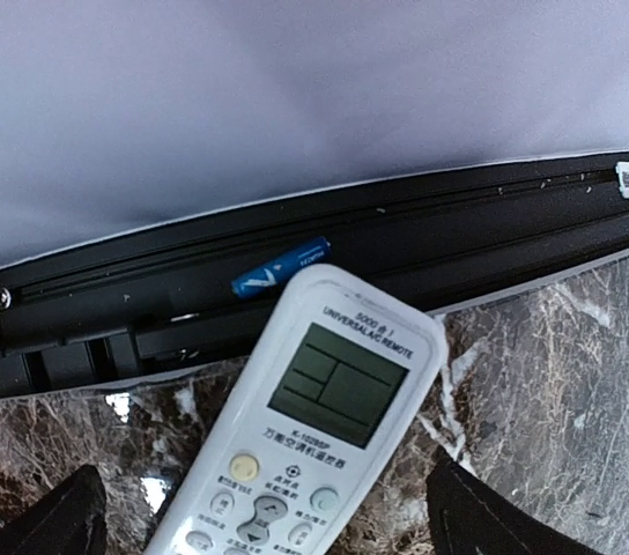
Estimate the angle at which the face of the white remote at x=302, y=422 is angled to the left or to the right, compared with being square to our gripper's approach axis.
Right by 2 degrees.
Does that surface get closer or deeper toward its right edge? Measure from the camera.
Deeper.
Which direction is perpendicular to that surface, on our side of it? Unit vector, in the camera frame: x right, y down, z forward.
x=0.16, y=0.00, z=-0.99
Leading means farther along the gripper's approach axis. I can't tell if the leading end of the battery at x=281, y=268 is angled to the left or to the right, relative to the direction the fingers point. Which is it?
Right.
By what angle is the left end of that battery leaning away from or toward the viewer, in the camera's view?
Toward by 9 degrees.
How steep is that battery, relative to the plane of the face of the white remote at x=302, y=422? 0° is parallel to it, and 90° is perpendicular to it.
4 degrees.
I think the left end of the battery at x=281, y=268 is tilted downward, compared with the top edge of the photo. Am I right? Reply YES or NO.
YES
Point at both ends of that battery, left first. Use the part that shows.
x=234, y=293 and x=329, y=243
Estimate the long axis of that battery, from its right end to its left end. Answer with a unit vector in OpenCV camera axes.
x=-0.86, y=0.46, z=-0.22
